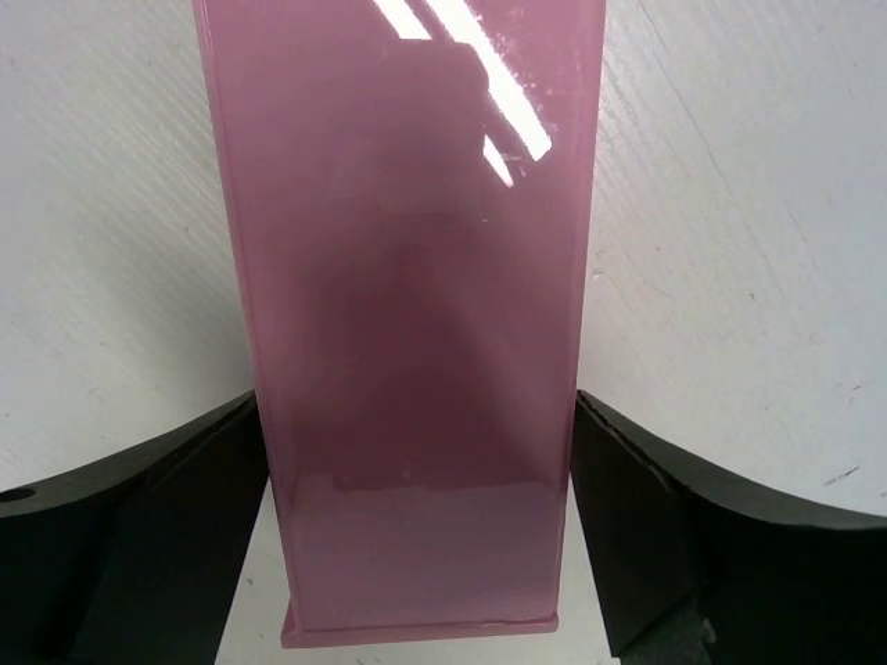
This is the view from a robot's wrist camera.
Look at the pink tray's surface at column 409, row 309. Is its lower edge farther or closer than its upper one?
Farther.
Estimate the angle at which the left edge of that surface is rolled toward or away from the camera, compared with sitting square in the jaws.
Toward the camera by 5 degrees.
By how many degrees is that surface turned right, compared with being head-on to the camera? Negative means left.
2
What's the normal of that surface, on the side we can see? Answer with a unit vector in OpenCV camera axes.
(0.08, 0.36, -0.93)
